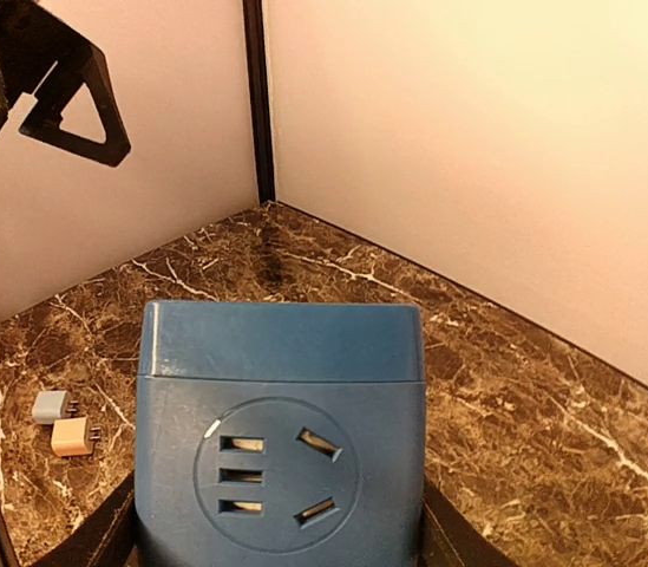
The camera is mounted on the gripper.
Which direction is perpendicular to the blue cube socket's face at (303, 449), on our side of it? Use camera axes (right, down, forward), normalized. x=0.09, y=-0.22, z=-0.97
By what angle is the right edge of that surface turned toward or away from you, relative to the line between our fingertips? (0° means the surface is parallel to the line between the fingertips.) 1 deg toward me
